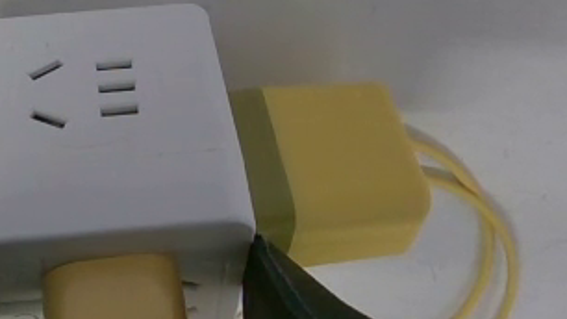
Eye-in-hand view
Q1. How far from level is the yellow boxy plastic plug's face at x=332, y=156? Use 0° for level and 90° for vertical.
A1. 67 deg

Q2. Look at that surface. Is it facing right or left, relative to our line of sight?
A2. right

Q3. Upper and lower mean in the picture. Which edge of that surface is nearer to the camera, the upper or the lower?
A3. lower

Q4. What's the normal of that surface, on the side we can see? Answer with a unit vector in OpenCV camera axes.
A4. x=0.13, y=-0.57, z=-0.81

